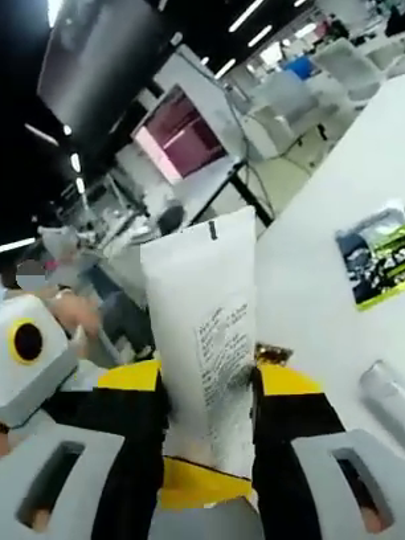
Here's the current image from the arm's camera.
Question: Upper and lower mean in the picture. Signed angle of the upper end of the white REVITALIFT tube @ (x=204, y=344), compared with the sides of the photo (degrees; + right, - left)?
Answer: -1

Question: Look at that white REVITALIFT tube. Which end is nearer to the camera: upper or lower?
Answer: the upper end

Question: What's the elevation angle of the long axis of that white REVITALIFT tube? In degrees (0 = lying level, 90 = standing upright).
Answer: 50 degrees

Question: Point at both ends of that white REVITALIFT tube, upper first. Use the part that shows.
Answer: (x=201, y=208) and (x=206, y=477)

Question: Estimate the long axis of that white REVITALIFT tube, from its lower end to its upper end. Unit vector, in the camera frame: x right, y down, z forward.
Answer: (-0.02, -0.96, -0.29)

